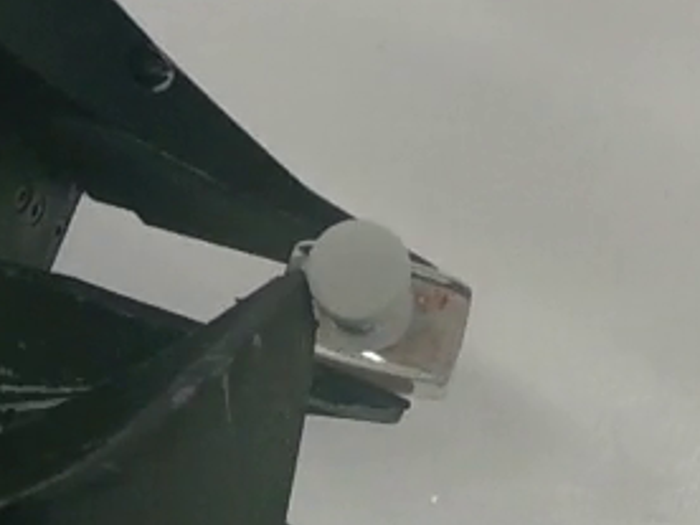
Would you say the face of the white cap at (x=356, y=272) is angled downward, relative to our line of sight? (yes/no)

No

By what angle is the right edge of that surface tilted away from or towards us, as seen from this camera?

6° towards us

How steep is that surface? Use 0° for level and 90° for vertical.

8°

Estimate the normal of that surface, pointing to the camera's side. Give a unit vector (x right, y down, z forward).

[-0.12, -0.20, -0.97]

